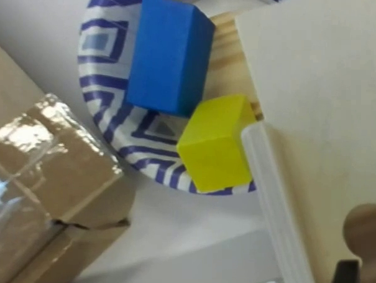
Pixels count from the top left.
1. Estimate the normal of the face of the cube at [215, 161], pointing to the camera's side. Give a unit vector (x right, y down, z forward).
[-0.27, 0.35, -0.90]
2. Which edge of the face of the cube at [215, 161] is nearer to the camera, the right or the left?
Right
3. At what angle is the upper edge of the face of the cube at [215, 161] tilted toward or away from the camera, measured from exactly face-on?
Toward by 23 deg
